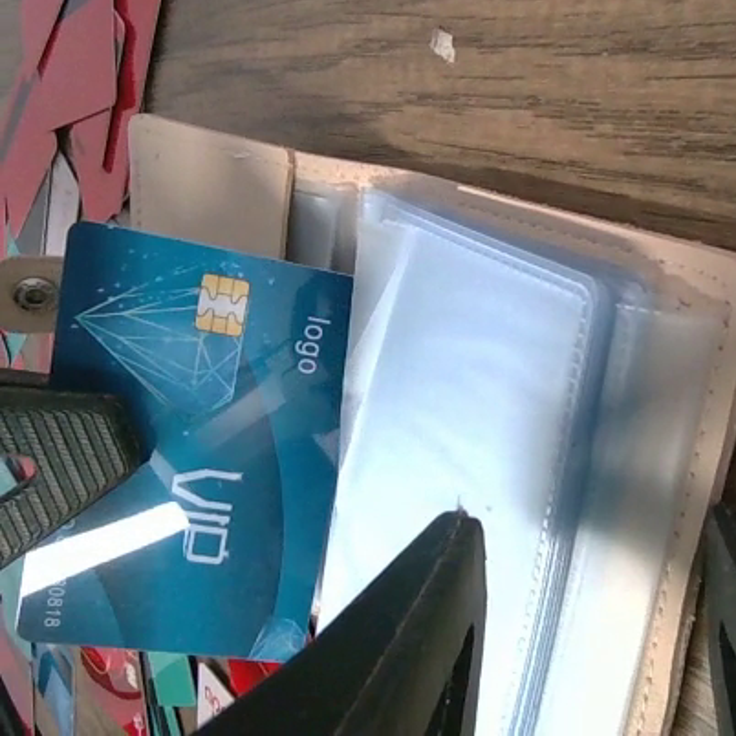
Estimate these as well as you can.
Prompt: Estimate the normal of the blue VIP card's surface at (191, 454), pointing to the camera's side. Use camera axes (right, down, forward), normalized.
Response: x=-0.13, y=0.25, z=-0.96

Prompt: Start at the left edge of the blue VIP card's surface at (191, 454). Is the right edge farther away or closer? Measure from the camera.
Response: Closer.

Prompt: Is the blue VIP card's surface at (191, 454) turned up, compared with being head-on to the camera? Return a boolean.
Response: False

